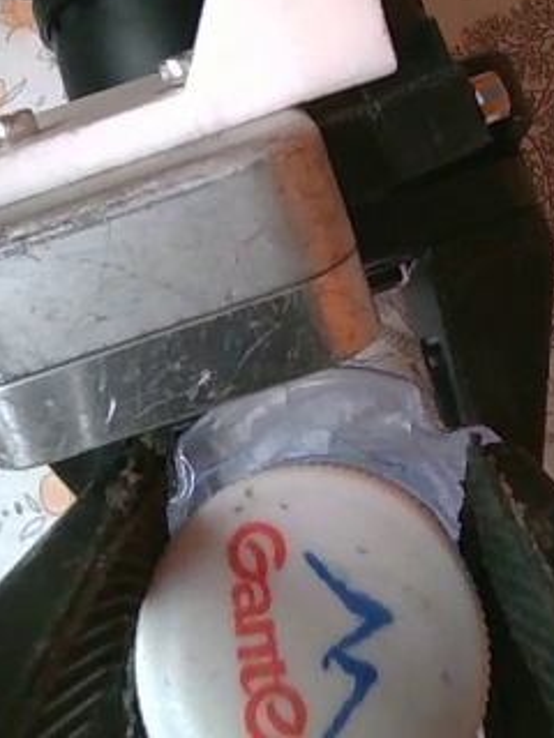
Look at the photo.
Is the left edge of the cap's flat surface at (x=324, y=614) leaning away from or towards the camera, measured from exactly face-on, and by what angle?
away by 1 deg
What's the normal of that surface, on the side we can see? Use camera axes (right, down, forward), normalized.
x=-0.06, y=-0.15, z=-0.99
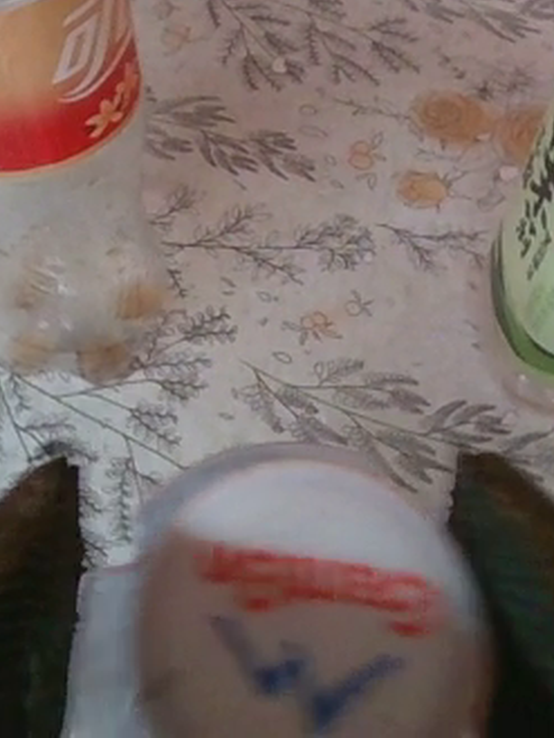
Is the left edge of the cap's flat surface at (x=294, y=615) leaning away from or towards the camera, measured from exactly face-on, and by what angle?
towards by 4 deg
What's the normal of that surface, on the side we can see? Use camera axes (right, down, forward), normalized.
x=0.05, y=-0.30, z=-0.95
